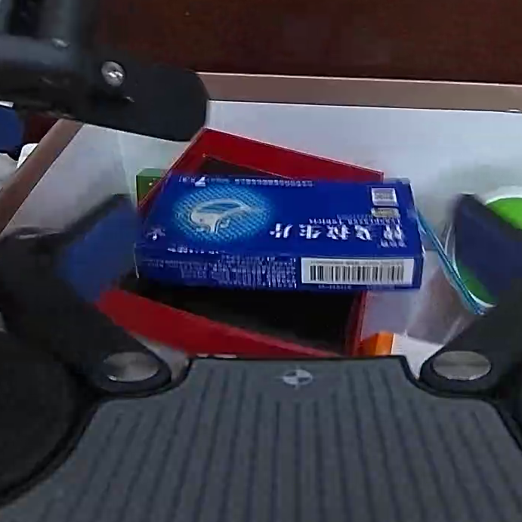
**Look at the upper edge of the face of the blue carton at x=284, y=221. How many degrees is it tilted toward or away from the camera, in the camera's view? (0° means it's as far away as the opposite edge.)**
55° away.

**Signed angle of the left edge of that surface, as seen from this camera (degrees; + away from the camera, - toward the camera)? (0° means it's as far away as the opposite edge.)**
1

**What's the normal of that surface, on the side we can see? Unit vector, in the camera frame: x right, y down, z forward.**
[-0.03, -0.78, -0.63]

